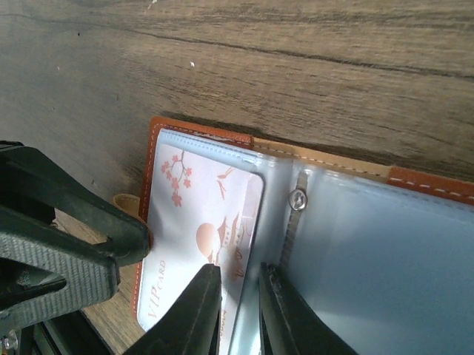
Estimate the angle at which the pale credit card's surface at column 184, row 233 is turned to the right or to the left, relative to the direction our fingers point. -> to the left by 35 degrees
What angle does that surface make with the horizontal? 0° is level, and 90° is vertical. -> 4 degrees
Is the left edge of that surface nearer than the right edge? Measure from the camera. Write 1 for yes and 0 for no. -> 0
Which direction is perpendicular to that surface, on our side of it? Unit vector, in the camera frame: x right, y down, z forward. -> x=-0.55, y=0.06, z=-0.83
